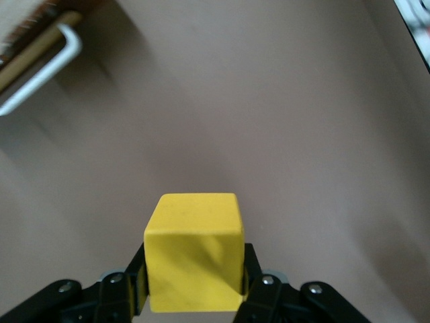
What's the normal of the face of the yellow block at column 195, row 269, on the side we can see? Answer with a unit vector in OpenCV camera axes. x=-0.01, y=0.20, z=-0.98
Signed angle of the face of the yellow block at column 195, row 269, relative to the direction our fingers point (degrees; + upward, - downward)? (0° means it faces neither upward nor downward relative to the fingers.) -5
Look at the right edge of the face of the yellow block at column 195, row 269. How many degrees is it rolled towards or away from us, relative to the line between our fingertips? towards by 1 degree
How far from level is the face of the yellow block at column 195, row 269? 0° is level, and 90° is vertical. 2 degrees
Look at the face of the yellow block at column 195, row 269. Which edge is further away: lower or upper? lower
